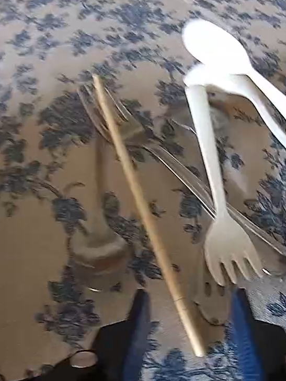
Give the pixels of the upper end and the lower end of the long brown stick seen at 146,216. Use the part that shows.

94,74 and 204,355

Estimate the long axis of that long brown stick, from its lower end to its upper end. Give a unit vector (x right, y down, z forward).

x=-0.31, y=-0.77, z=0.56

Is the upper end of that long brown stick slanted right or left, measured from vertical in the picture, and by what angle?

21 degrees left

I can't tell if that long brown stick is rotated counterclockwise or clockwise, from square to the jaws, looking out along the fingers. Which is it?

counterclockwise

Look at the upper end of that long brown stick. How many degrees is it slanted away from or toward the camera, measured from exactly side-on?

38 degrees away

